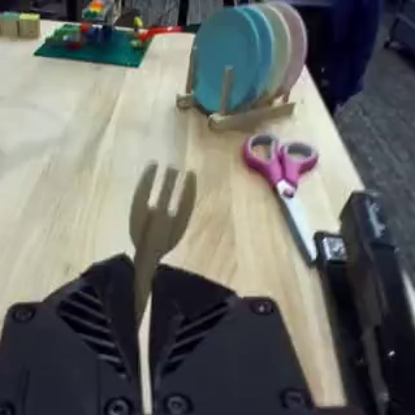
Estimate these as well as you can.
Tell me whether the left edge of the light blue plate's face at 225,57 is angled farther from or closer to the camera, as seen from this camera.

Farther from the camera.

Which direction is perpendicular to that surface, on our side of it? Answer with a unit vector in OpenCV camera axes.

[-0.70, 0.17, -0.70]

